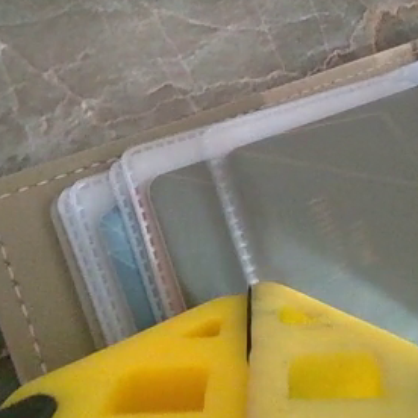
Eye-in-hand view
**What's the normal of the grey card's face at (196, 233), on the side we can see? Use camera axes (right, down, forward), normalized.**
x=0.39, y=-0.07, z=-0.92

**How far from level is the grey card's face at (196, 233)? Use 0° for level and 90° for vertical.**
2°

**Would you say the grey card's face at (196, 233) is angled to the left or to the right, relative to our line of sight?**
Right

